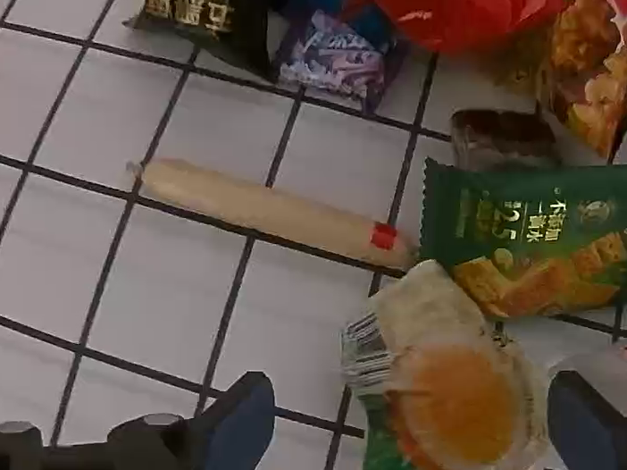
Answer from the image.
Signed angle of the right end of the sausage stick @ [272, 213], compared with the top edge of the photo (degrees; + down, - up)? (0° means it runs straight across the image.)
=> 18
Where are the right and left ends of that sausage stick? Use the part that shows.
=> [415, 259] and [129, 167]
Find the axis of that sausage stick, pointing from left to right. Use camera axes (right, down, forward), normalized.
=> (0.95, 0.30, -0.06)
